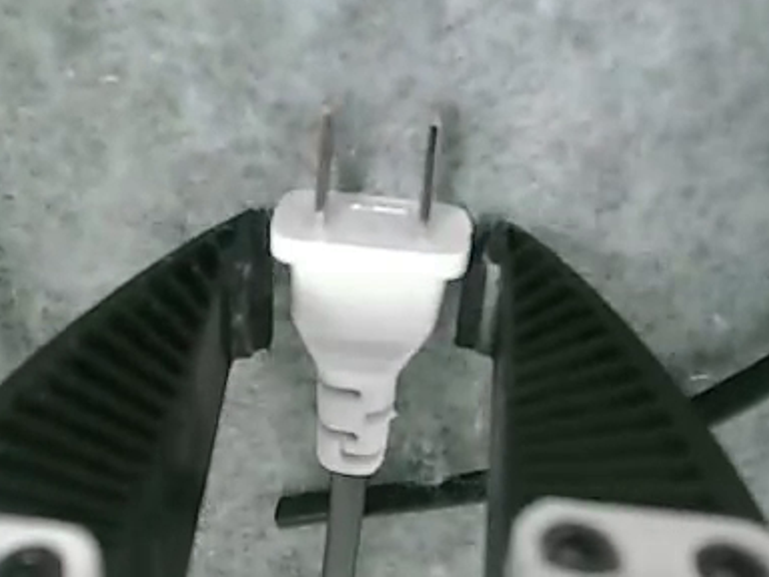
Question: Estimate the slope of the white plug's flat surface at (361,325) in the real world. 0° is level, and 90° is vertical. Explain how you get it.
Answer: Normal (right, down, forward): (0.01, 0.64, -0.77)
Up: (0.01, 0.63, -0.78)
Result: 1°

